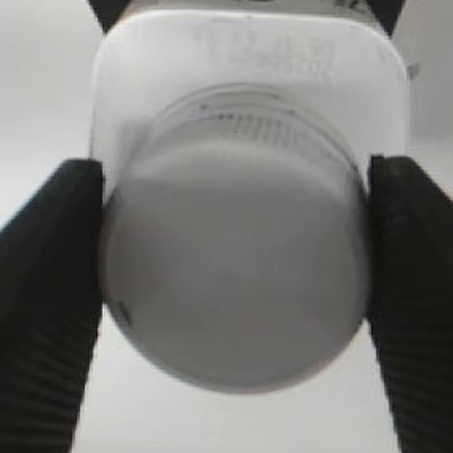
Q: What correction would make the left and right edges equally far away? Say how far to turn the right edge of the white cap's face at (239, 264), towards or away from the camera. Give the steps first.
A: Normal (right, down, forward): [-0.07, 0.31, -0.95]
Result: turn it away from the camera by 3 degrees
